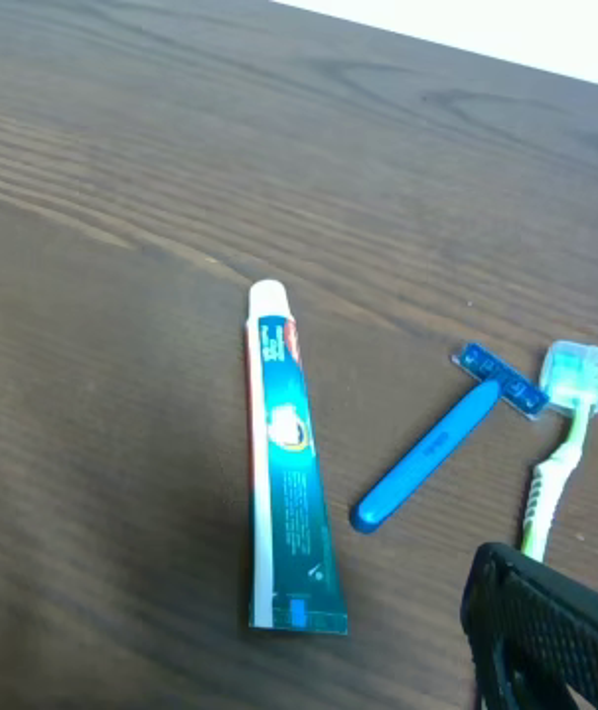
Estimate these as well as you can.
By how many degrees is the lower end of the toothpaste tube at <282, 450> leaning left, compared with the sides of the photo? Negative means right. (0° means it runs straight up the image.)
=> -5
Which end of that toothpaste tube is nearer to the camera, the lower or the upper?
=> lower
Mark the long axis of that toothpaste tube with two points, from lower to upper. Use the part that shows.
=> <298, 635> and <267, 280>
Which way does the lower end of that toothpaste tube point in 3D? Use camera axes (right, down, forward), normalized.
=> x=0.09, y=0.83, z=-0.54
